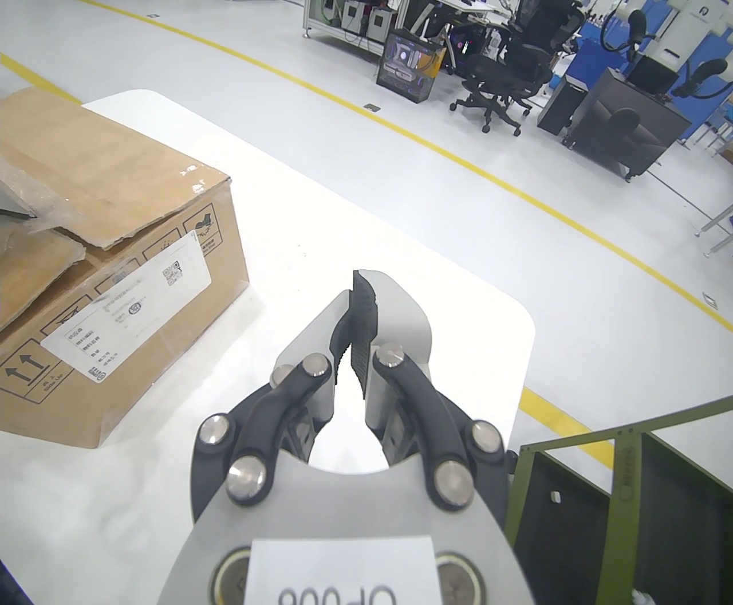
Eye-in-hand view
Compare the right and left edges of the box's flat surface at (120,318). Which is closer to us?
the left edge
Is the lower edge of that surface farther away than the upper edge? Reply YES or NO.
YES
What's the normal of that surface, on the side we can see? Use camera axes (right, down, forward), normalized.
x=0.87, y=0.48, z=-0.07
